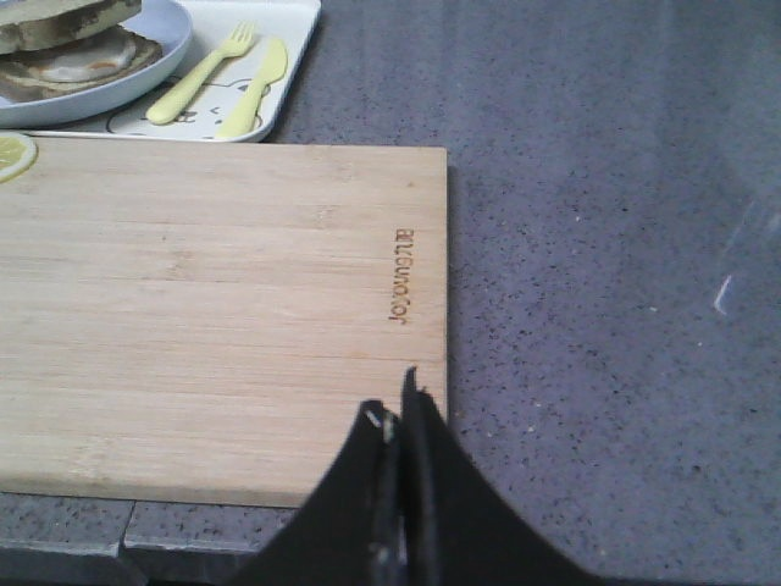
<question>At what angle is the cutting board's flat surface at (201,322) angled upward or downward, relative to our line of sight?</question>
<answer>up by 42°</answer>
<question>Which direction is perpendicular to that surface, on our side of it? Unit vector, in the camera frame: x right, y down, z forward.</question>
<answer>[-0.01, -0.68, -0.73]</answer>
